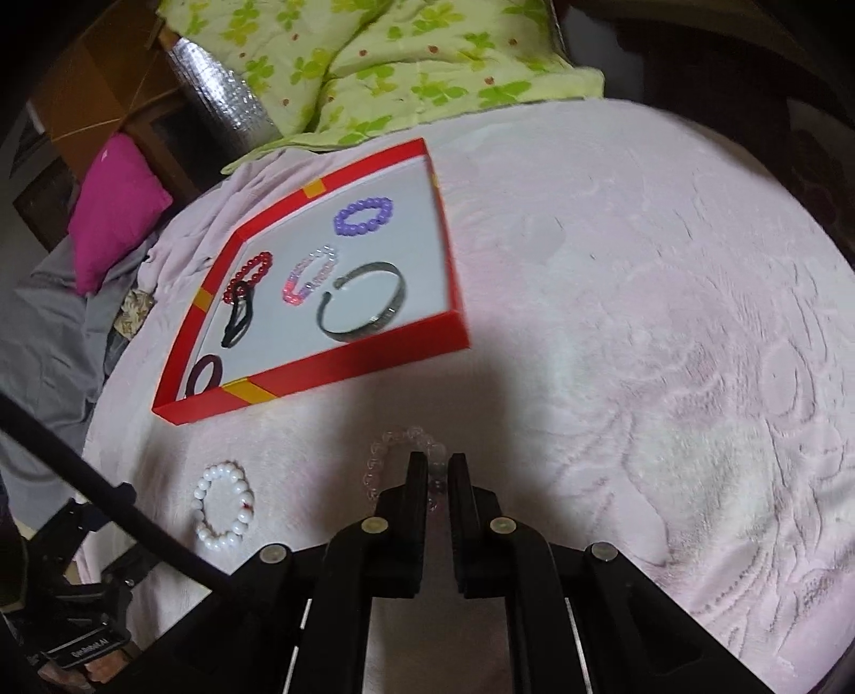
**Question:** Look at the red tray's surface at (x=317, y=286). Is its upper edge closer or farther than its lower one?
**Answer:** farther

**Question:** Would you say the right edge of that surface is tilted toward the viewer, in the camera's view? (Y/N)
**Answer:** Y

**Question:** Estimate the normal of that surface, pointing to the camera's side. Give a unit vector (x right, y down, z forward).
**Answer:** [-0.32, -0.54, -0.78]

